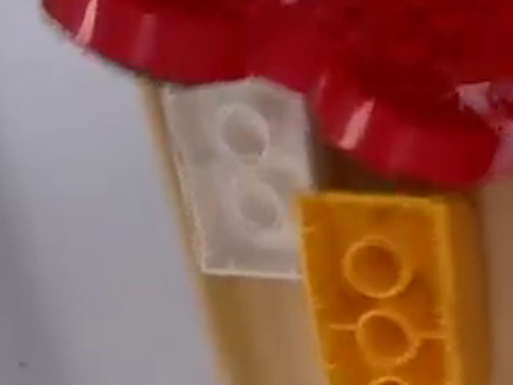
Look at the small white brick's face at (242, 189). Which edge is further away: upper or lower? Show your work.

Normal (right, down, forward): (-0.55, 0.30, -0.78)
Result: The lower edge

